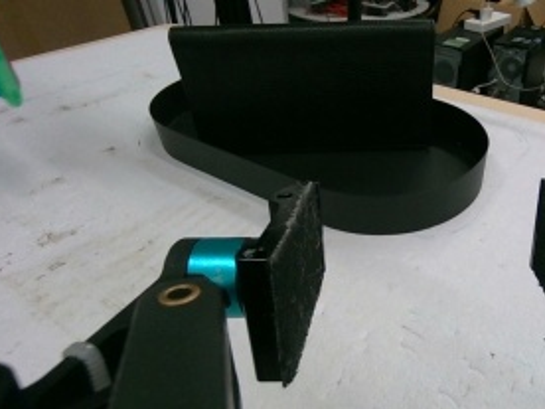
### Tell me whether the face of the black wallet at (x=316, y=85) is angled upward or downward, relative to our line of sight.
downward

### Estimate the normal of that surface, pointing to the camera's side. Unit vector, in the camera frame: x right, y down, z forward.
(-0.18, 0.55, -0.82)

